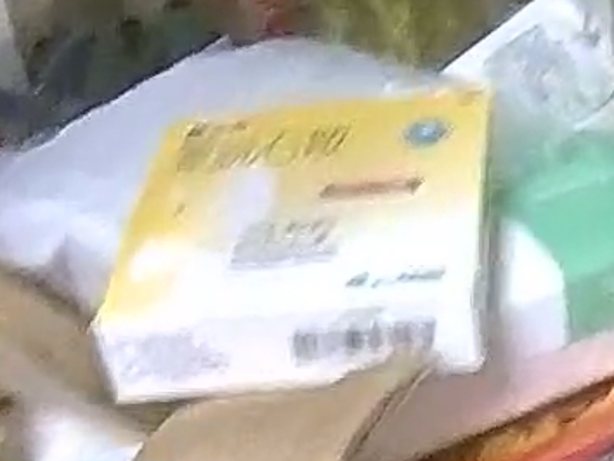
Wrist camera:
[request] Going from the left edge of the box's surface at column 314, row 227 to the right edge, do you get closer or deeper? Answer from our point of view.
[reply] Closer
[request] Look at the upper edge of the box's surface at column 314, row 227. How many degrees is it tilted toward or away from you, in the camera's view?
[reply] Away by 53 degrees
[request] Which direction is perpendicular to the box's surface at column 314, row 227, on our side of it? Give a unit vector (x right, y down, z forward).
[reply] [-0.18, -0.79, -0.59]
